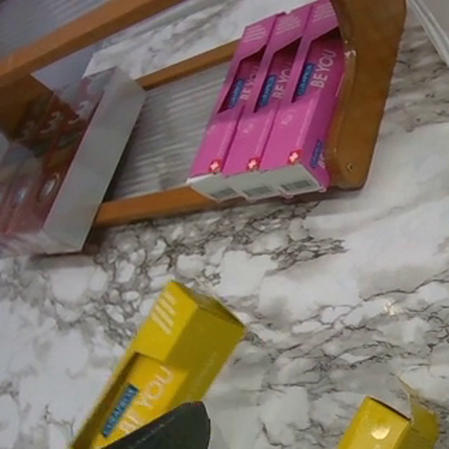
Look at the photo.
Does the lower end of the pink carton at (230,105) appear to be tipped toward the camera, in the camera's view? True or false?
true
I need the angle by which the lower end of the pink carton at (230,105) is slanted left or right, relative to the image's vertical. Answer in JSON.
{"direction": "left", "degrees": 20}
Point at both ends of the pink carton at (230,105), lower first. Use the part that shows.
(198,193) and (264,10)
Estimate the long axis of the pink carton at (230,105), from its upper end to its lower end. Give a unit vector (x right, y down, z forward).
(-0.28, 0.83, -0.48)
